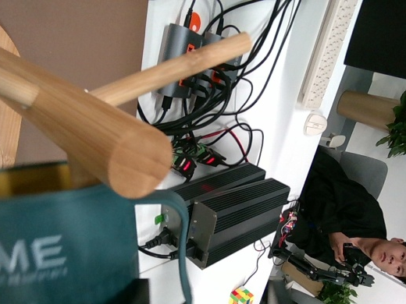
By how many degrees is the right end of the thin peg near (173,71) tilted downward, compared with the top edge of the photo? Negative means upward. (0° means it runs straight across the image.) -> -22
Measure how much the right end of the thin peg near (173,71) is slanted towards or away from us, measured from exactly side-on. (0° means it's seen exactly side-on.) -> away by 4 degrees
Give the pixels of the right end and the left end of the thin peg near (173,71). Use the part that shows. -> (251,40) and (94,102)
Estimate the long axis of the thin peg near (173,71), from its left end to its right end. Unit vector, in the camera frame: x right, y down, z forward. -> [0.92, -0.39, 0.05]
